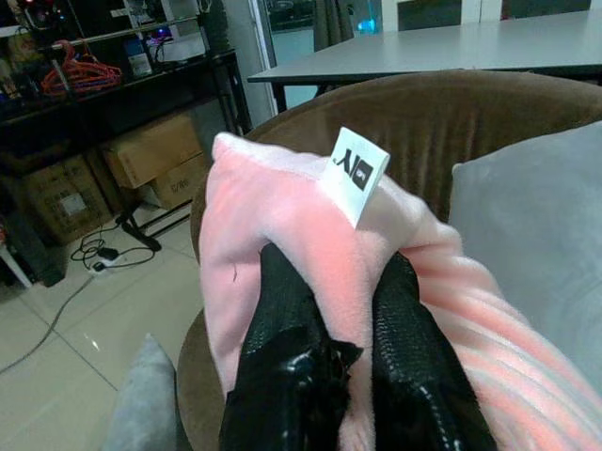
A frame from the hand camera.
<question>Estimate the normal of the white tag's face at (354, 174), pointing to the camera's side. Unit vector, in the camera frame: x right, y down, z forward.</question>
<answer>(-0.83, -0.19, -0.52)</answer>
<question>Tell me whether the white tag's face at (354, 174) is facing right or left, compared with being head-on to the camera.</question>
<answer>Left.</answer>
